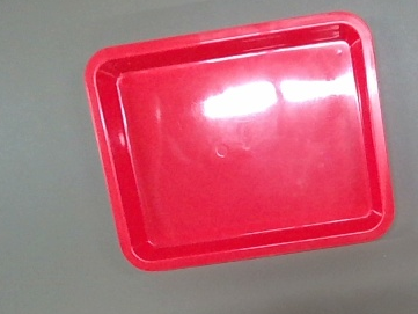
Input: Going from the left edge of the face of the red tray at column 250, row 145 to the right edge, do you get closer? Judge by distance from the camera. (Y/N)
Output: Y
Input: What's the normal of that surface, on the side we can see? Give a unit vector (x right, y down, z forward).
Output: x=-0.25, y=0.01, z=-0.97
